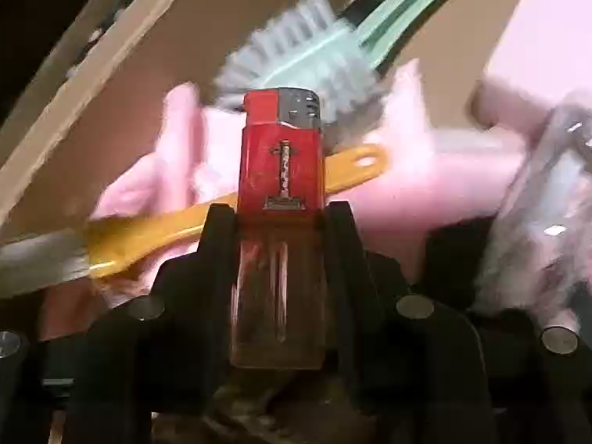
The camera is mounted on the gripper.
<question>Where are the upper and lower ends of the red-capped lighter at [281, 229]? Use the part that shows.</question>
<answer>[282, 88] and [280, 368]</answer>
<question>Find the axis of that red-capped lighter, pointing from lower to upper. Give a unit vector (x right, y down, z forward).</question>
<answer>x=0.00, y=-0.97, z=0.26</answer>
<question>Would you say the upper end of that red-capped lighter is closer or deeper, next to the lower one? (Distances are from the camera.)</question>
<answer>deeper</answer>
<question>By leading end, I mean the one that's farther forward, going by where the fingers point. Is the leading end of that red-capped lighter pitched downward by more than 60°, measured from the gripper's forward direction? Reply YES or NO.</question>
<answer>NO</answer>
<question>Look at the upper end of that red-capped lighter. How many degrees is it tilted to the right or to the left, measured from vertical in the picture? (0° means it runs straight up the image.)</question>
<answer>right by 1°</answer>
